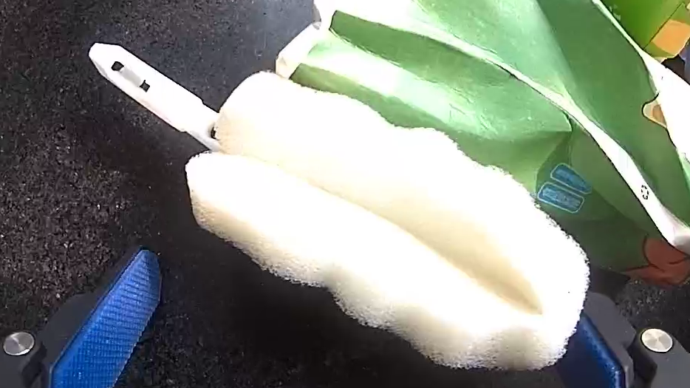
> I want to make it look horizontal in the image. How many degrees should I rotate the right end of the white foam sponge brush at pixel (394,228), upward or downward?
Turn it up by 30 degrees.
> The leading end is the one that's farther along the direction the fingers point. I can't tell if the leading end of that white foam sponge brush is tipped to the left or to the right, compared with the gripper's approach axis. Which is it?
Left.
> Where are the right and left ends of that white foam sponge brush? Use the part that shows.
(576,327) and (215,119)
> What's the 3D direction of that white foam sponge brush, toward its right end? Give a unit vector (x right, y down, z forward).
[0.84, 0.50, -0.19]
